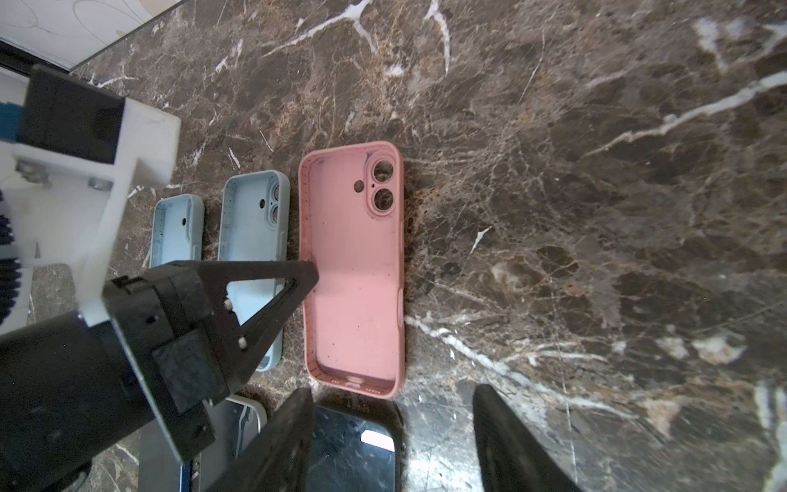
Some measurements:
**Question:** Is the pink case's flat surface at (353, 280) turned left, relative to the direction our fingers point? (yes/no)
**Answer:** yes

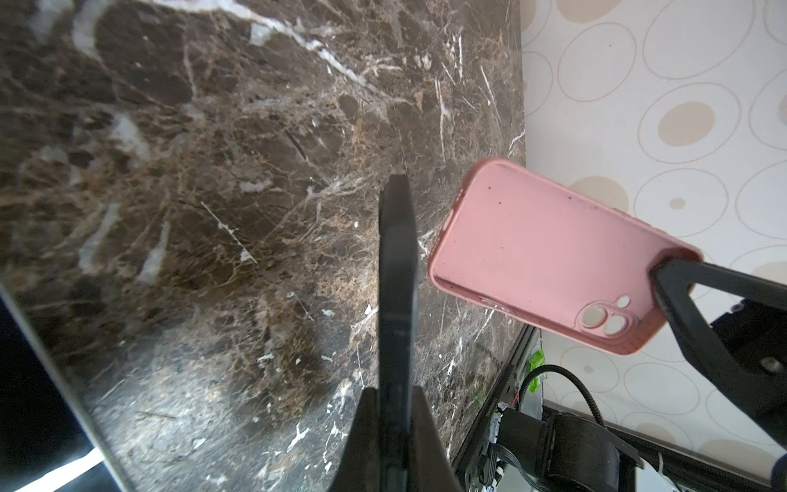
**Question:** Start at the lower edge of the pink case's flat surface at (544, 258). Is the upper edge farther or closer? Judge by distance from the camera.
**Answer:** closer

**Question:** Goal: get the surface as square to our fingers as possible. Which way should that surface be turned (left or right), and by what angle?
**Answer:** turn it left by 1 degree

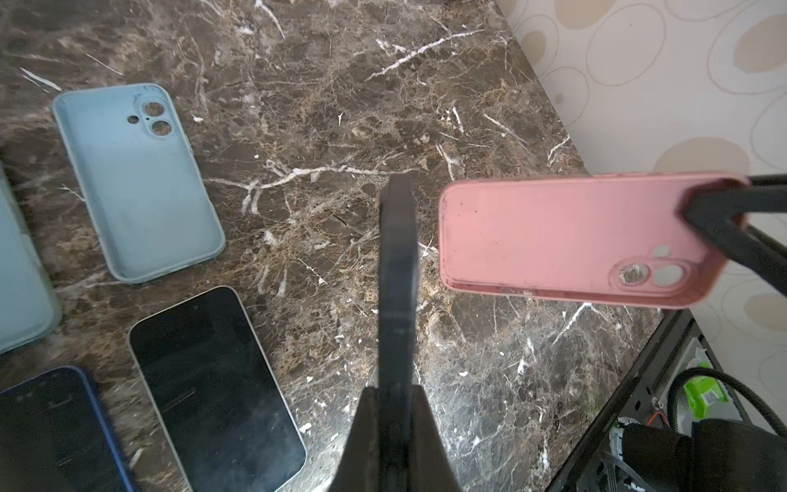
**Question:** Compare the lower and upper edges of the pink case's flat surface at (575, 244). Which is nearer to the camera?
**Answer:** upper

